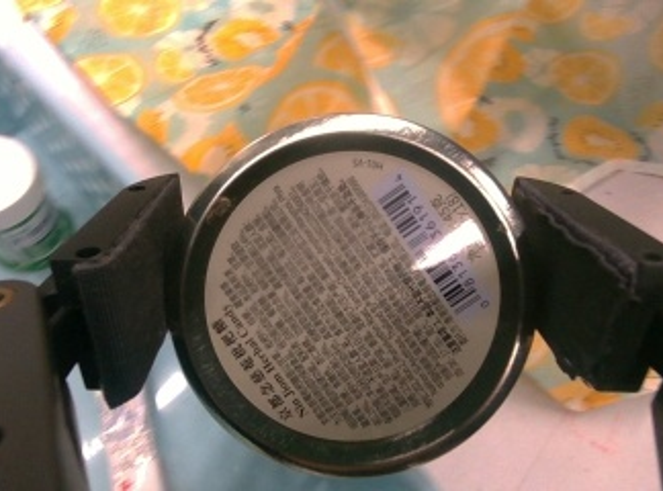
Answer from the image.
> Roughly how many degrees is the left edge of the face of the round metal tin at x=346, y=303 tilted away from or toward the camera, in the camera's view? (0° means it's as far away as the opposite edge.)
Toward the camera by 4 deg.
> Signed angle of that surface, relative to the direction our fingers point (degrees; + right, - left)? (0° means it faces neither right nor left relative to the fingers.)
0
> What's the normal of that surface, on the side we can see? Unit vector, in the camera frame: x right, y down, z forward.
(0.04, 0.03, -1.00)
